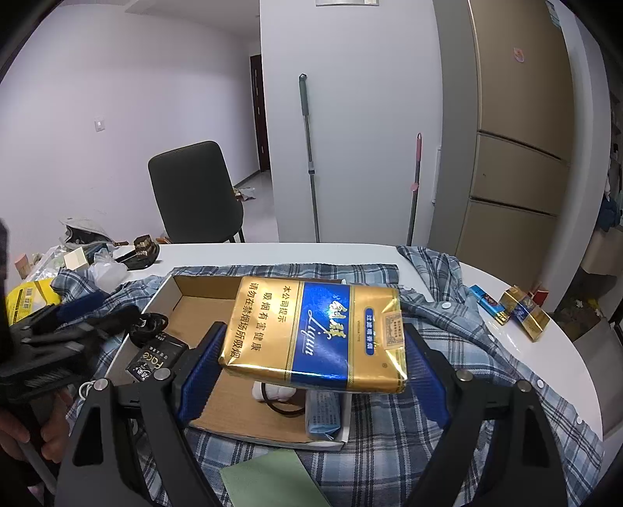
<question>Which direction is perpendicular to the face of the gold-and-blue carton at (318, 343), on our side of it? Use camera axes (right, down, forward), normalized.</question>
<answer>(0.00, -0.73, -0.69)</answer>
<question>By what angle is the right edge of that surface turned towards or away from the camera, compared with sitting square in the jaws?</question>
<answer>towards the camera by 1°</answer>
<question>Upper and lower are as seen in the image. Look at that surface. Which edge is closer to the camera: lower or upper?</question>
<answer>the lower edge</answer>
